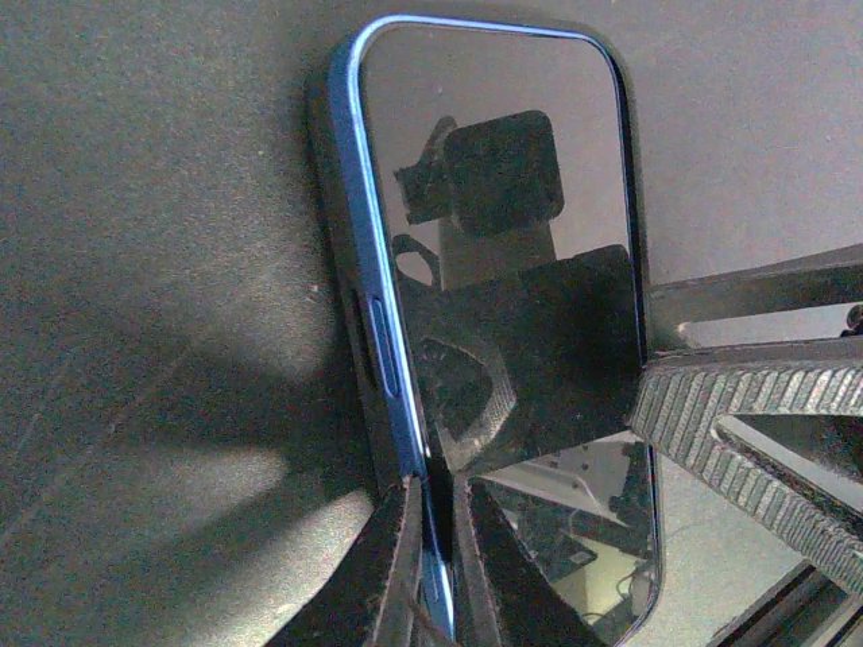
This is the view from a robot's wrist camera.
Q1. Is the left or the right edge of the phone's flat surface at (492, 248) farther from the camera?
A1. the right edge

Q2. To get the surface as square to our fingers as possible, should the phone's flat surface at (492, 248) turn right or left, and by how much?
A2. turn it left by 35 deg

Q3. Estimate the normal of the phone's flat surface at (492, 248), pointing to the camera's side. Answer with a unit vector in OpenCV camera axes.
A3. x=0.53, y=0.06, z=-0.84

